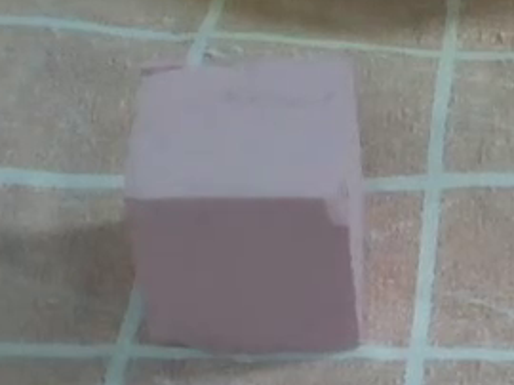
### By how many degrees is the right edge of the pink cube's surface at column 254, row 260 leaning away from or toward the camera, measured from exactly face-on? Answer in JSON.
{"direction": "toward", "degrees": 11}

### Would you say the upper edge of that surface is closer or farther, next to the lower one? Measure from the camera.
closer

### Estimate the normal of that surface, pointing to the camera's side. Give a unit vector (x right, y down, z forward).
x=-0.14, y=0.69, z=-0.71

